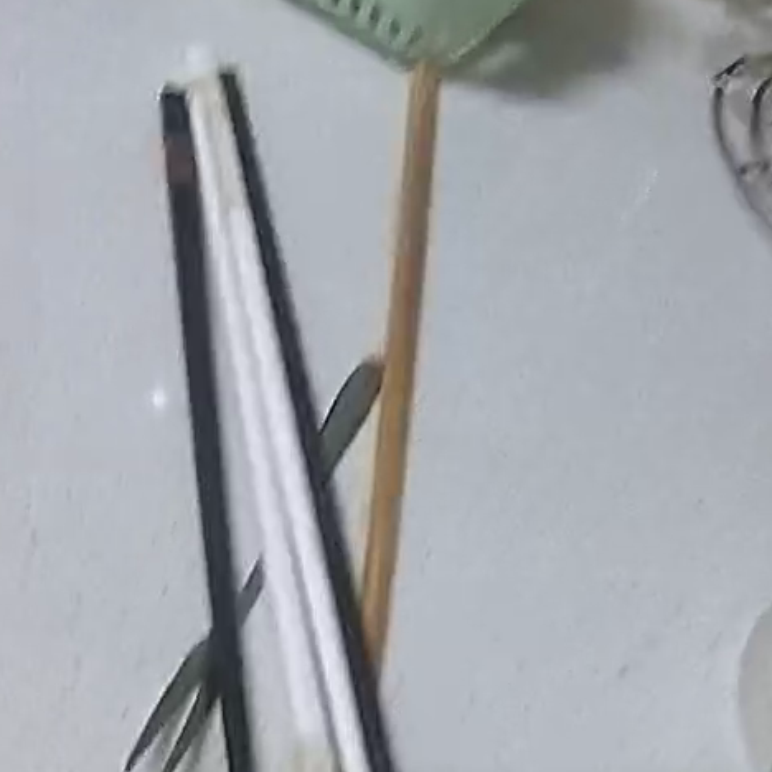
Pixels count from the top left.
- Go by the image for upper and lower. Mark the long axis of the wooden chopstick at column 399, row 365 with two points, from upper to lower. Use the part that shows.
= column 426, row 61 and column 369, row 671
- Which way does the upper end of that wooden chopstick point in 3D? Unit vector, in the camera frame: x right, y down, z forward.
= (0.08, -0.77, 0.63)
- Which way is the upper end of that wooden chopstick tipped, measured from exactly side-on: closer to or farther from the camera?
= farther from the camera
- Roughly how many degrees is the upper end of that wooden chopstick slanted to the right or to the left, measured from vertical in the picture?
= 5 degrees to the right
